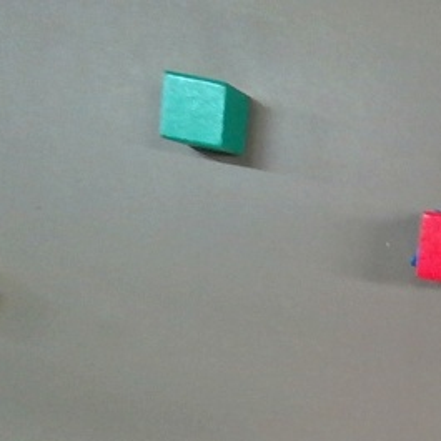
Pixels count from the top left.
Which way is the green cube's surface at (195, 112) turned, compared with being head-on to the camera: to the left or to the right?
left
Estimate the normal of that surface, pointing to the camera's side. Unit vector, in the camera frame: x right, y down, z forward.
(-0.33, 0.02, -0.94)
